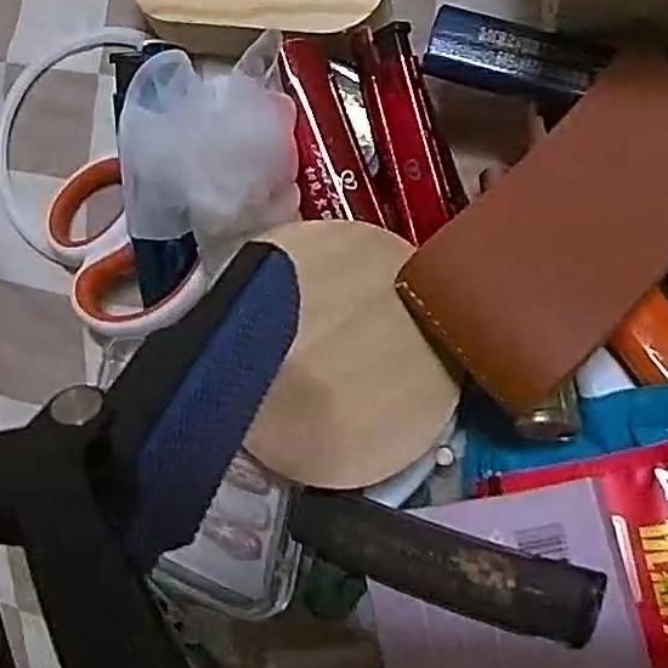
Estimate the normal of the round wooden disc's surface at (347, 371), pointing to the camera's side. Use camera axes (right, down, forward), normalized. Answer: x=0.28, y=0.13, z=-0.95
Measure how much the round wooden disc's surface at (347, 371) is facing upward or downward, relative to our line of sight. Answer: 10 degrees downward
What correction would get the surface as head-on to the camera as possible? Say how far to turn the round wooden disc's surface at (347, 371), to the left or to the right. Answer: Turn it 18 degrees to the left
